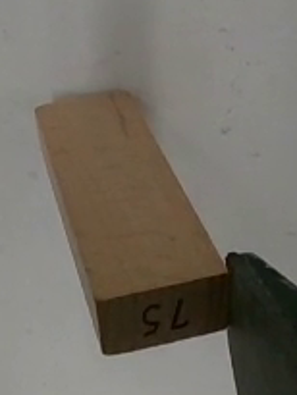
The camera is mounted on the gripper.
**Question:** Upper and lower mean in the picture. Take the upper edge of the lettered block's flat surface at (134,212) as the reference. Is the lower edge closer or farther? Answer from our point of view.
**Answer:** closer

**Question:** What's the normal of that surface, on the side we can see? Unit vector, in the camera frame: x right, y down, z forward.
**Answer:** (-0.04, -0.80, -0.59)

